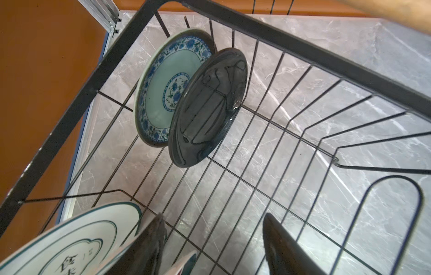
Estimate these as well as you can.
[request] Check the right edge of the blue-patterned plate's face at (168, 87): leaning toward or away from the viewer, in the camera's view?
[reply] Away
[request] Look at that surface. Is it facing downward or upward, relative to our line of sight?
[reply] Down
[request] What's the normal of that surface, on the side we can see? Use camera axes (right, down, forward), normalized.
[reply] (0.82, 0.52, -0.26)
